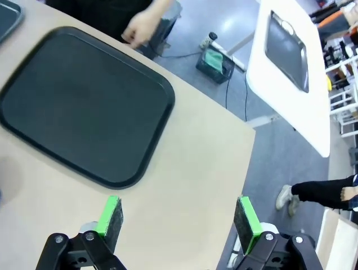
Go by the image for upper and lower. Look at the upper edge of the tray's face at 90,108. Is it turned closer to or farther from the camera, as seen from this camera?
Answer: farther
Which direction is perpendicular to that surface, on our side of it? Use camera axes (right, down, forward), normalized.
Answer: (0.43, -0.22, -0.88)
